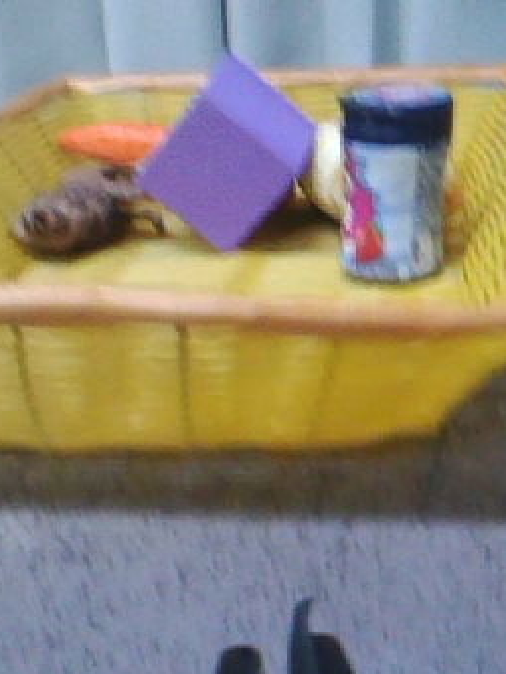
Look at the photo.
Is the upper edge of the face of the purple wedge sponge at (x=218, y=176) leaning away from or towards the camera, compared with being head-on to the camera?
towards
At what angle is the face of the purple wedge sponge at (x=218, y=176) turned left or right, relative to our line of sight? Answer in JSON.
{"direction": "left", "degrees": 10}
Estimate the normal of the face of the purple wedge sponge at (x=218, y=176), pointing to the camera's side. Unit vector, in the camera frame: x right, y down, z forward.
x=-0.12, y=0.55, z=-0.83
